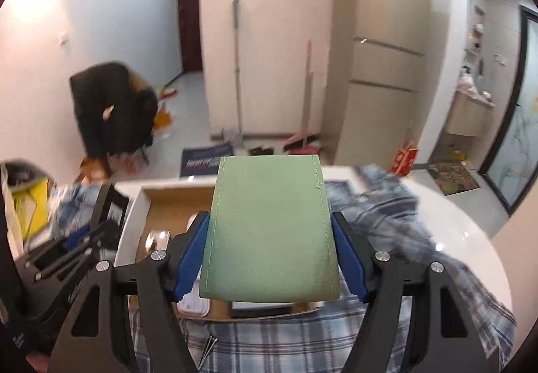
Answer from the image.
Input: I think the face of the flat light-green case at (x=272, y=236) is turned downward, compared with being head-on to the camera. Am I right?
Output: No.
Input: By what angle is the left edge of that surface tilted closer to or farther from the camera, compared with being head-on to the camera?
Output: 2 deg farther.
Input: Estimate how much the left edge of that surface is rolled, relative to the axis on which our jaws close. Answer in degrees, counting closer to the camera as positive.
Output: -3
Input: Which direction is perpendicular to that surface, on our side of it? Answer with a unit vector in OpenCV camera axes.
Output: [-0.05, -0.57, -0.82]
